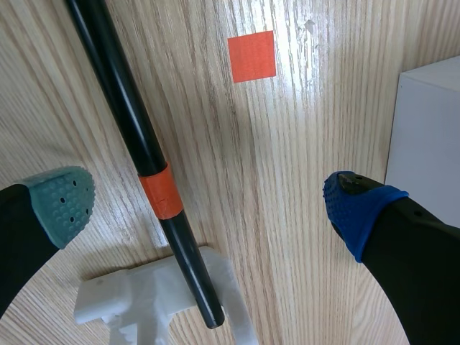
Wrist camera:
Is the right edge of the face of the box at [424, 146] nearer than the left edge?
yep

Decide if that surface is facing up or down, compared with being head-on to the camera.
down

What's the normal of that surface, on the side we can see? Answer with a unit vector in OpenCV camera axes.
[-0.96, 0.26, -0.01]

